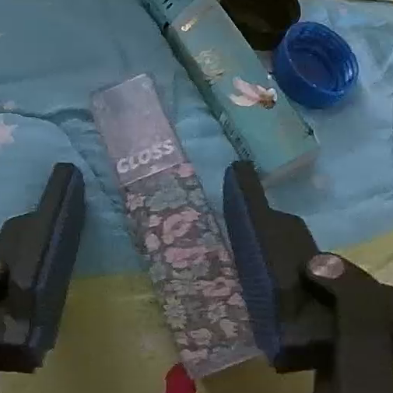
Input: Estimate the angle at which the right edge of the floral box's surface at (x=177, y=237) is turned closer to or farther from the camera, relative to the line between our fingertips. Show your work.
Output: Normal (right, down, forward): [-0.11, -0.33, -0.94]
Line between the fingertips: [1.00, -0.01, 0.10]
Result: closer to the camera by 11°
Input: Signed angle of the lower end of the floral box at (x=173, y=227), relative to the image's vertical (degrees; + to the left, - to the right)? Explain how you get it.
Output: Ends: lower (x=231, y=368); upper (x=118, y=82)
Result: -22
